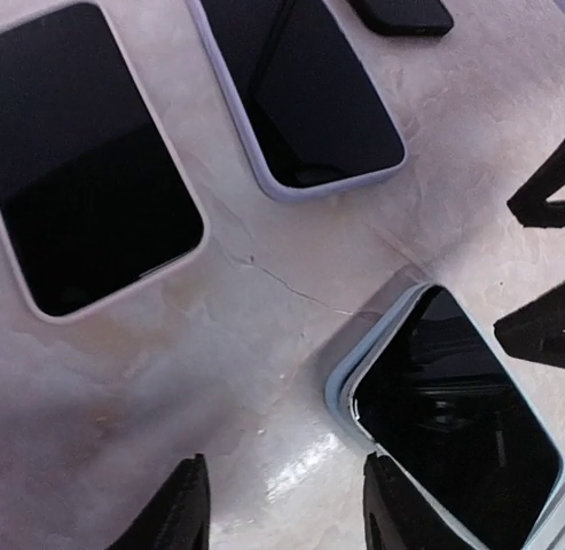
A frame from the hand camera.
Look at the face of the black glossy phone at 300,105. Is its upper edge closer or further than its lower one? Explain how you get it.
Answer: Normal (right, down, forward): (0.25, -0.20, -0.95)
Result: Further.
